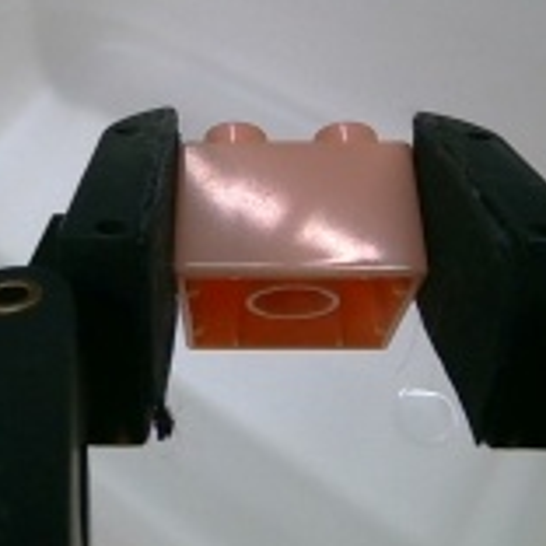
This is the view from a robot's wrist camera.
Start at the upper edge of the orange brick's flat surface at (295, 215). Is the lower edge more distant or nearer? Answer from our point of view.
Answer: Nearer
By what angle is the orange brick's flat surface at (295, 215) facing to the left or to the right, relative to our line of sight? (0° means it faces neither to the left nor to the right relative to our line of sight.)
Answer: To the right by 4°
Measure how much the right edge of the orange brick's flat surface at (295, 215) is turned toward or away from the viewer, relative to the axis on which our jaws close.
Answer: Toward the viewer by 1°
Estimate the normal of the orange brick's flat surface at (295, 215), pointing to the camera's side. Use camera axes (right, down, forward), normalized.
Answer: x=0.04, y=-0.35, z=-0.94
